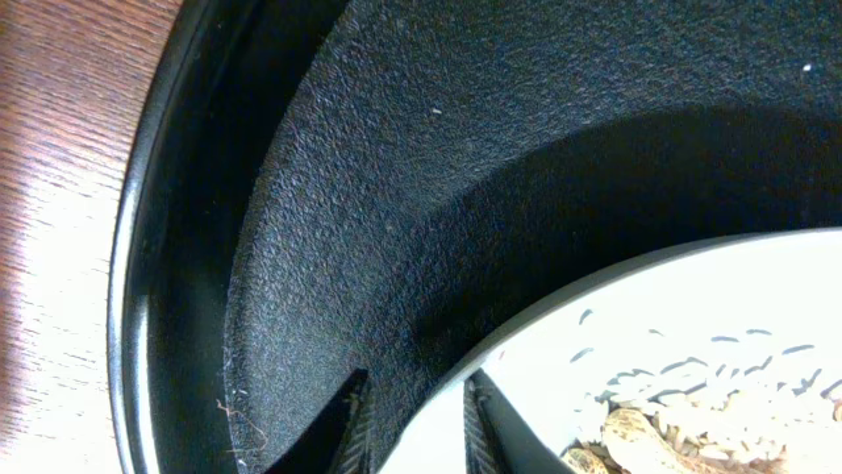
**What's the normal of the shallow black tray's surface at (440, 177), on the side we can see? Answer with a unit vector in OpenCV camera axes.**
(-0.01, 0.29, -0.96)

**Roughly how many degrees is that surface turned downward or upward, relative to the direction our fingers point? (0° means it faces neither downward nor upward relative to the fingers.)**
9° upward

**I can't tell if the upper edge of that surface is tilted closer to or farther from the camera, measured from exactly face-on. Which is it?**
closer to the camera

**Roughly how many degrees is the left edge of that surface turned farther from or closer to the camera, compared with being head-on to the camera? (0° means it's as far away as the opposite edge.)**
2° closer to the camera

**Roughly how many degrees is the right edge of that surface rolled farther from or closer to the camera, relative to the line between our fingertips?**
0°

